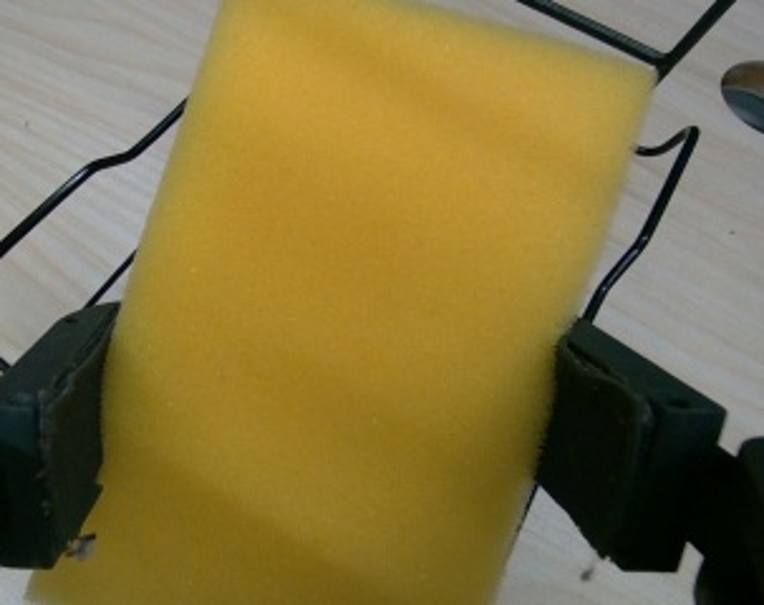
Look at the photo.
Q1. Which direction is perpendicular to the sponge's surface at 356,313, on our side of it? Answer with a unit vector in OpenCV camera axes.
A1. (0.16, 0.05, -0.99)

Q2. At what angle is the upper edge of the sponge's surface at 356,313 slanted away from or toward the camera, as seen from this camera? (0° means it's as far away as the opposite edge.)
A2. 4 deg toward the camera

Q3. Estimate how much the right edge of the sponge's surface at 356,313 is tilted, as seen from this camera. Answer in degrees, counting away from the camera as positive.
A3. 7

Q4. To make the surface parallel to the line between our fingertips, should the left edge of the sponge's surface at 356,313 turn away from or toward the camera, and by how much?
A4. turn it 3 deg toward the camera

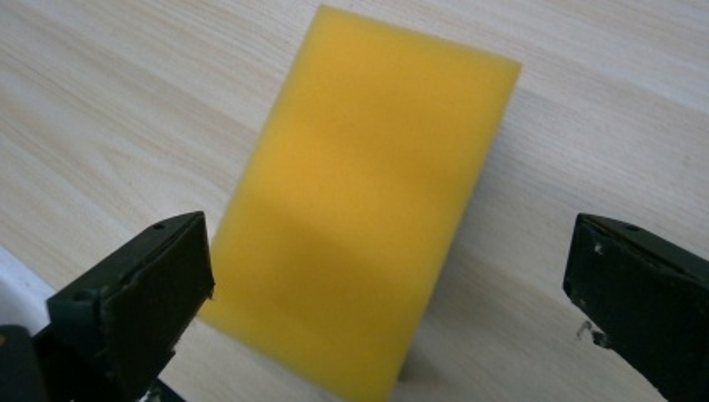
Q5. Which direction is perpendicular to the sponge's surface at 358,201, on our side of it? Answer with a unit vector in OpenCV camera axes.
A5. (-0.21, -0.12, -0.97)

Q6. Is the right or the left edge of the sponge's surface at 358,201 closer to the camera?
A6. the right edge

